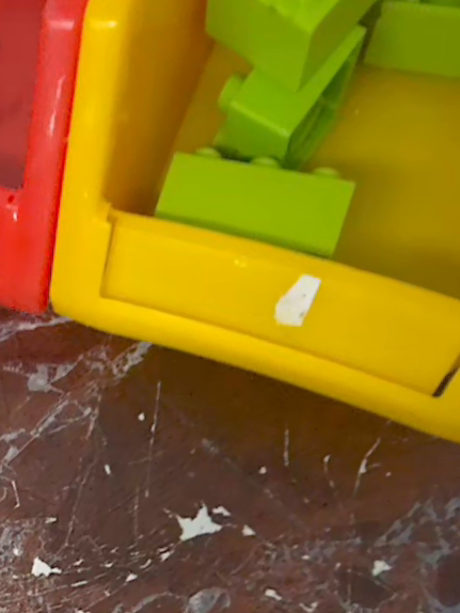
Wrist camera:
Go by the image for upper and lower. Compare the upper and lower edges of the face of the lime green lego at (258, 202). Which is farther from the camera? the upper edge
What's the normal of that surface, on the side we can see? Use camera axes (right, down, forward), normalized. x=0.11, y=-0.45, z=-0.89
